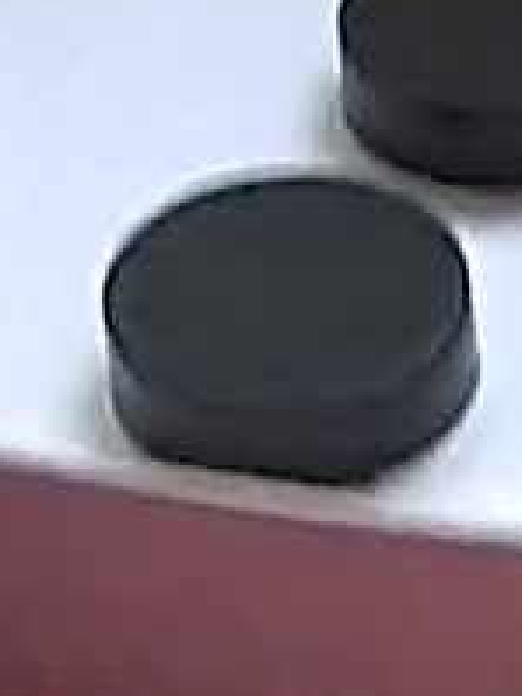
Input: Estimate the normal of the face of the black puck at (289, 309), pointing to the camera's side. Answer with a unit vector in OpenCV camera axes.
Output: [-0.12, -0.70, -0.70]
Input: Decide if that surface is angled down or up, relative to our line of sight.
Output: Up.
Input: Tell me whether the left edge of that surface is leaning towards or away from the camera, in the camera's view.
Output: Away.
